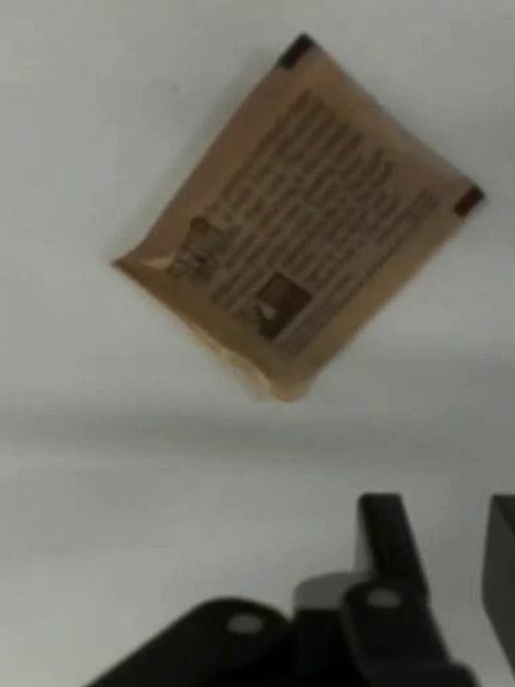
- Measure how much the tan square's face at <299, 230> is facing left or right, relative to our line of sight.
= 10 degrees right
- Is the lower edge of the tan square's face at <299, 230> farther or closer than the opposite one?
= farther
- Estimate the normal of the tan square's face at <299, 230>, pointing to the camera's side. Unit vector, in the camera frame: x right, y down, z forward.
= x=0.12, y=0.51, z=-0.85
